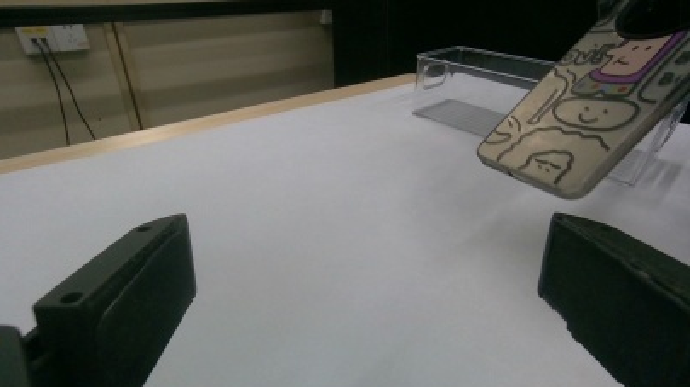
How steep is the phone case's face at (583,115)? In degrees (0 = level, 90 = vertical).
39°
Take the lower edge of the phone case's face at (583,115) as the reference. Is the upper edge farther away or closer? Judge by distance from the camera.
Farther away
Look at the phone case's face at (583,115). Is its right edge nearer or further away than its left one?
Nearer
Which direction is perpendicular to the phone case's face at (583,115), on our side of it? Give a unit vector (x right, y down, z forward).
(-0.58, -0.61, -0.55)
